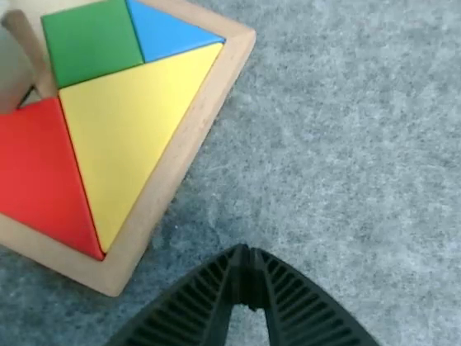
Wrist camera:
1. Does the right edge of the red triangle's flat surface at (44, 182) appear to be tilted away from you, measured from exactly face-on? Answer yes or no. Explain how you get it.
Normal (right, down, forward): x=-0.08, y=-0.27, z=-0.96
Result: No.
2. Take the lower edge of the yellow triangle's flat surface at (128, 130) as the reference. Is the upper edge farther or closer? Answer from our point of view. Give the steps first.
Normal (right, down, forward): x=-0.05, y=-0.26, z=-0.96
Result: Farther.
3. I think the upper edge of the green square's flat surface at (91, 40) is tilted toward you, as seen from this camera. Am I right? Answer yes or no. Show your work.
Normal (right, down, forward): x=-0.07, y=-0.28, z=-0.96
Result: No.
